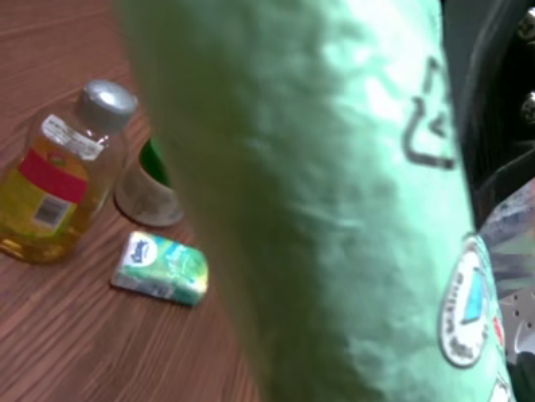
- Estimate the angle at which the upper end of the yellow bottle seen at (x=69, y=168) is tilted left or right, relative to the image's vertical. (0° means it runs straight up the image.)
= 24 deg right
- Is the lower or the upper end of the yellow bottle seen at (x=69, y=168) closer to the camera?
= the upper end
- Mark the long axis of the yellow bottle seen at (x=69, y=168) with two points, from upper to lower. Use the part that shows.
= (x=108, y=80) and (x=28, y=261)
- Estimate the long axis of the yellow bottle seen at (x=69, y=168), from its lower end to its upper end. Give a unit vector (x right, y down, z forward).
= x=0.46, y=-0.72, z=-0.52
